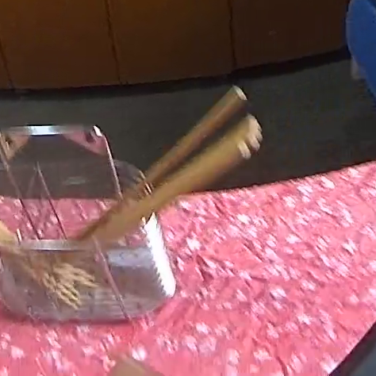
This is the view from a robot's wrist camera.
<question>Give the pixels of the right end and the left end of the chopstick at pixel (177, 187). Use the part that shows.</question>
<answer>(263, 129) and (86, 237)</answer>
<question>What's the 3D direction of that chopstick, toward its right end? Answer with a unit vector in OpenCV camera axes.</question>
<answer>[0.61, -0.40, -0.69]</answer>
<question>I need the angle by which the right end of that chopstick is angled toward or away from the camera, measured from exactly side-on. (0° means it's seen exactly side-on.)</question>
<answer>toward the camera by 47 degrees</answer>
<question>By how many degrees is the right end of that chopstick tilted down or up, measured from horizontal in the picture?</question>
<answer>up by 32 degrees</answer>
